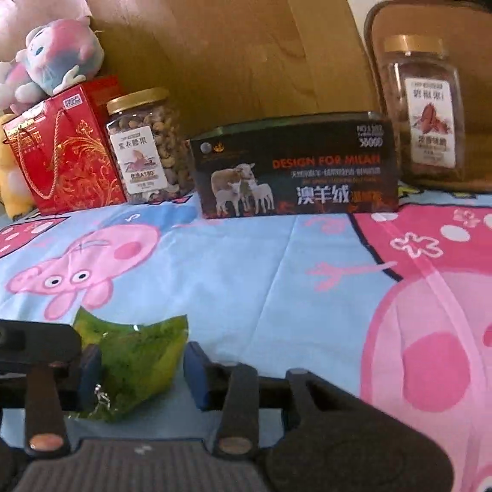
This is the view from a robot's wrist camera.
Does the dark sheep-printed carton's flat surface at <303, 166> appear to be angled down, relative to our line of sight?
Yep
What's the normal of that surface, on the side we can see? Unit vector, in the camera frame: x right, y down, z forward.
[-0.22, 0.44, -0.87]
